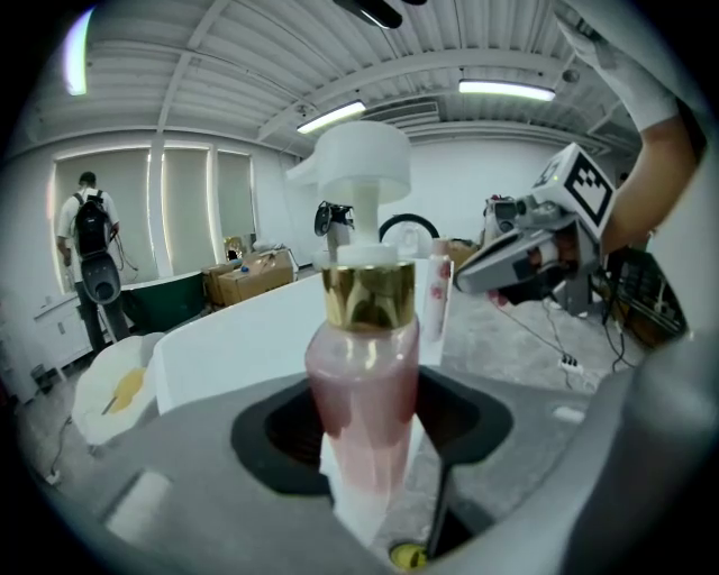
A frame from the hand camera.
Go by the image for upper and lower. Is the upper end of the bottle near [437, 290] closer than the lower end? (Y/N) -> Y
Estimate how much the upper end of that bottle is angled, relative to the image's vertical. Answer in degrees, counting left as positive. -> -5
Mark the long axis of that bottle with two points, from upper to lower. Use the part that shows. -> [440, 238] and [431, 341]
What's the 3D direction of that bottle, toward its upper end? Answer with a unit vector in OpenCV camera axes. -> [-0.03, -0.96, -0.27]
